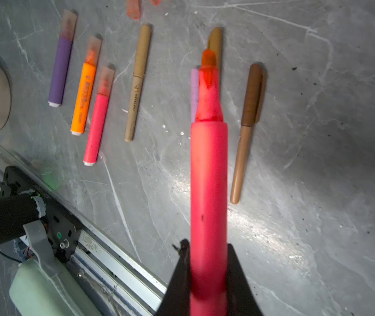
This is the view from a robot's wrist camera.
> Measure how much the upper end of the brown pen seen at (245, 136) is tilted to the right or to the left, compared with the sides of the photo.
11° to the right
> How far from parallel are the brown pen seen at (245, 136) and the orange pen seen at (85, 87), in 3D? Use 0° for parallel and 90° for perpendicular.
8°
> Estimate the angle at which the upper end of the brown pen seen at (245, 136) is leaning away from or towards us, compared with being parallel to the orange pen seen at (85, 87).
1° towards us
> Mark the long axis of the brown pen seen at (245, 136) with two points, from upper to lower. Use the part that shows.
(259, 63) and (233, 203)
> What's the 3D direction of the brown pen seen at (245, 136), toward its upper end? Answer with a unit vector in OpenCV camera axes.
(0.15, -0.97, -0.18)
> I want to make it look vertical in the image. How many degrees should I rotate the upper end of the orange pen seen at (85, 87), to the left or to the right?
turn it 11° to the left
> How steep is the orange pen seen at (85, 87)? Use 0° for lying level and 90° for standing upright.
1°
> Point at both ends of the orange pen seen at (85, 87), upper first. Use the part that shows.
(95, 37) and (76, 135)
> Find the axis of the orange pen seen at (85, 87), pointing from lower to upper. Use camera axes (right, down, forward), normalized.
(0.28, -0.94, -0.19)
